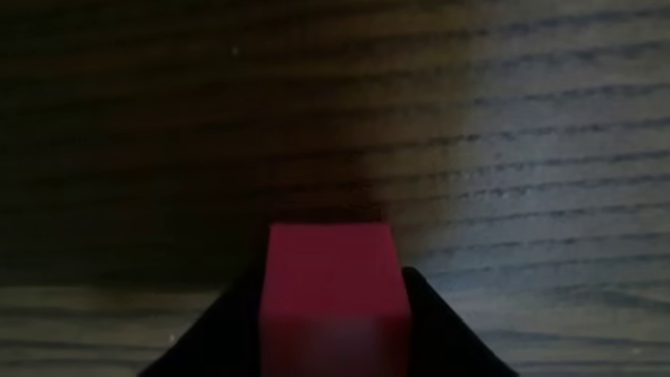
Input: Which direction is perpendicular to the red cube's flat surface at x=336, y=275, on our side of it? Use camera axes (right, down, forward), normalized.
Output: [0.04, -0.87, -0.49]
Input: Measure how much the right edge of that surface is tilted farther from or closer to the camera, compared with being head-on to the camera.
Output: 3° farther
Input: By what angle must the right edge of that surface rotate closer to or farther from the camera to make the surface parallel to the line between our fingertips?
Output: turn it 2° closer to the camera
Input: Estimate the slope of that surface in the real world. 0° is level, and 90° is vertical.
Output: 88°
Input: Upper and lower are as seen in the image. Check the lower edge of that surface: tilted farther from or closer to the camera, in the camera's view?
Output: closer
